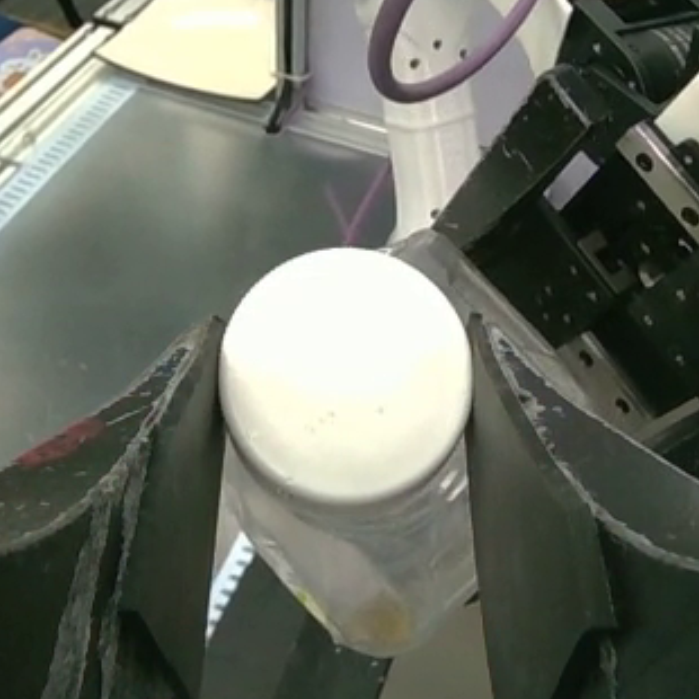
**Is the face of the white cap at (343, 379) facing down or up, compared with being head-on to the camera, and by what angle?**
up by 17 degrees

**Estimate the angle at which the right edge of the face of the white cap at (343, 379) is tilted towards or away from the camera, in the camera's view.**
towards by 1 degree

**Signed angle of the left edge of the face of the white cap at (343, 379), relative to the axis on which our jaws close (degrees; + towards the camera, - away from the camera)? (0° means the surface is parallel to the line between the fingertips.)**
0

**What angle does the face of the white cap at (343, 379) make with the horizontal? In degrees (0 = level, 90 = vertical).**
18 degrees

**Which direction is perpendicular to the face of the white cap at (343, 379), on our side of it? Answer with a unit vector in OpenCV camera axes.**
(-0.01, -0.33, -0.94)

